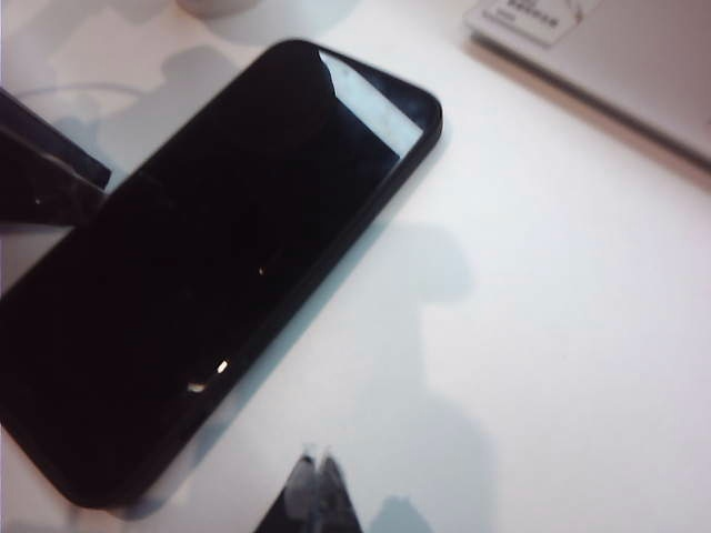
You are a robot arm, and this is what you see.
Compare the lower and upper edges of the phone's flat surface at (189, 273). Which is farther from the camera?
the upper edge
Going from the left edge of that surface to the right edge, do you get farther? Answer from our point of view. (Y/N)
N
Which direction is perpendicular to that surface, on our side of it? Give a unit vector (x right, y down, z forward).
[-0.15, -0.45, -0.88]
